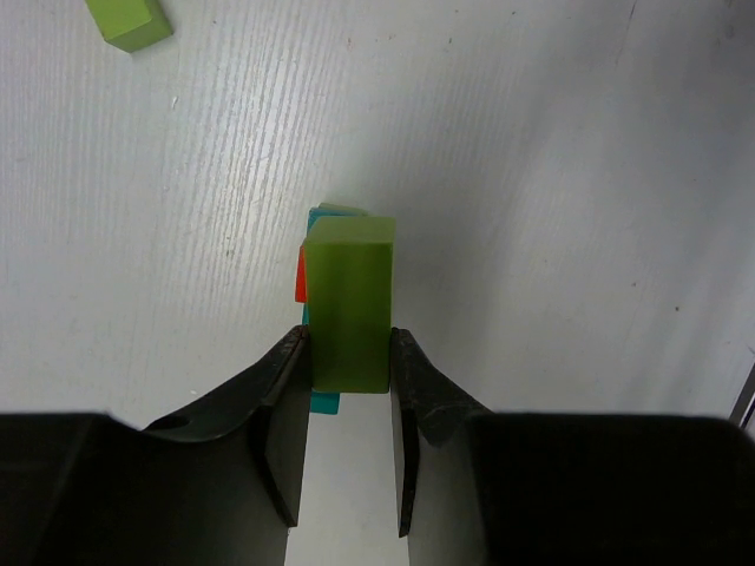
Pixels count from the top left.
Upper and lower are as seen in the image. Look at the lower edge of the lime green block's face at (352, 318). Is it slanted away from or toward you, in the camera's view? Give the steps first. Normal (right, down, forward): [-0.05, 0.39, -0.92]
Result: Away.
